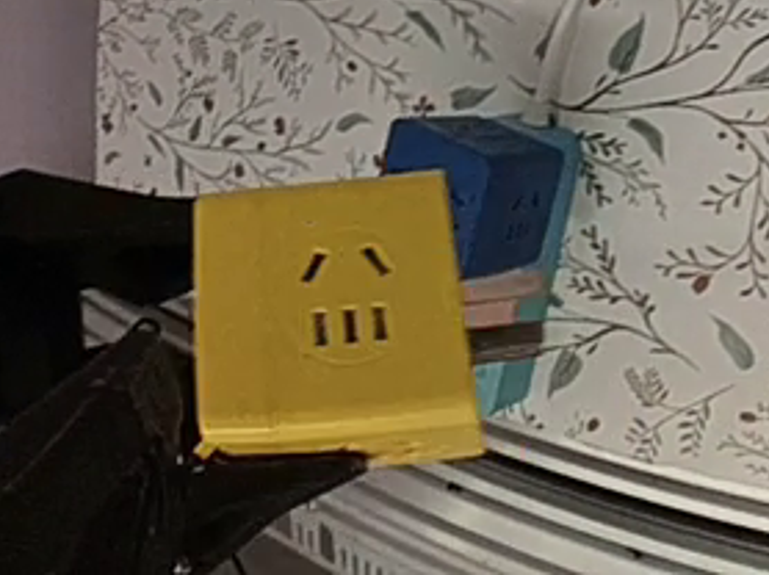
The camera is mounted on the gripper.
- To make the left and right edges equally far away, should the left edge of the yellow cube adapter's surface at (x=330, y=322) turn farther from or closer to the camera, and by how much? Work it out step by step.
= Normal (right, down, forward): x=-0.11, y=-0.29, z=-0.95
Result: turn it closer to the camera by 10°
